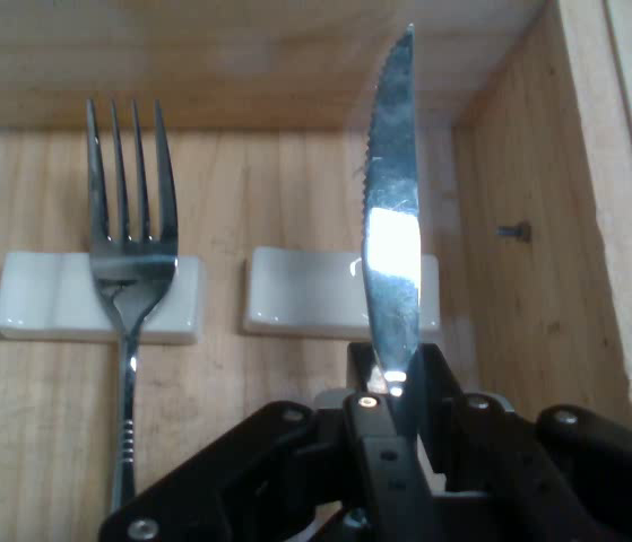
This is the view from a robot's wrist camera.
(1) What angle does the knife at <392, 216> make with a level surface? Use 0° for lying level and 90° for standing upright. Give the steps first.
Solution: Ends: lower <394, 396>; upper <390, 27>
Axis, upper to lower (right, down, forward): (-0.01, 0.98, -0.19)
Up: (0.07, -0.33, -0.94)
Result: 9 degrees
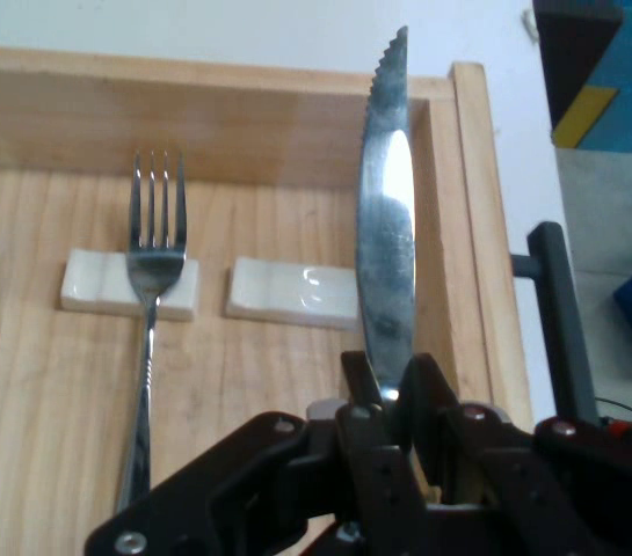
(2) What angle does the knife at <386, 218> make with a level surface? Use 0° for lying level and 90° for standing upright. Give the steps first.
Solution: Ends: upper <386, 28>; lower <387, 399>
Axis, lower to upper (right, down, forward): (0.00, -1.00, 0.08)
Up: (0.13, -0.43, -0.89)
Result: 21 degrees
